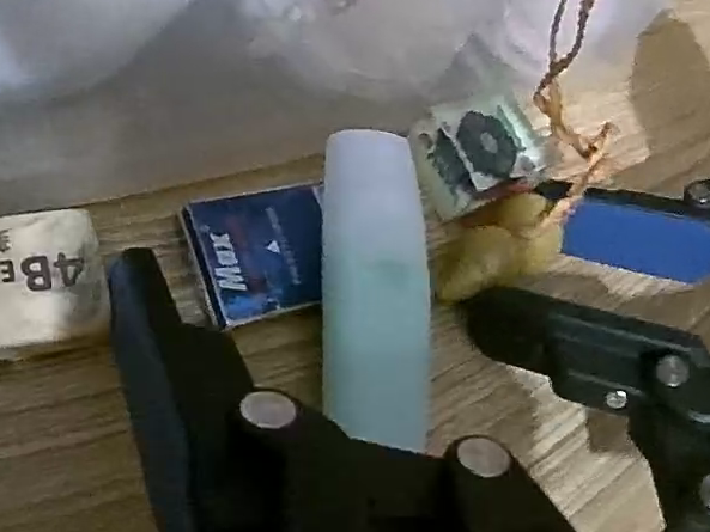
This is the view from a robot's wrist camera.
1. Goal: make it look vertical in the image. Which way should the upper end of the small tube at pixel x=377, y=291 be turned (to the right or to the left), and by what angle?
Turn it 1° to the right.
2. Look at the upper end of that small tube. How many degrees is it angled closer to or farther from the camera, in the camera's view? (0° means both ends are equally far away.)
12° farther from the camera.
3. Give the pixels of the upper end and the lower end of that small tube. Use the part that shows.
x=367, y=127 and x=374, y=454
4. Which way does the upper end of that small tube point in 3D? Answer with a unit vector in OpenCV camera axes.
[-0.05, -0.97, 0.23]
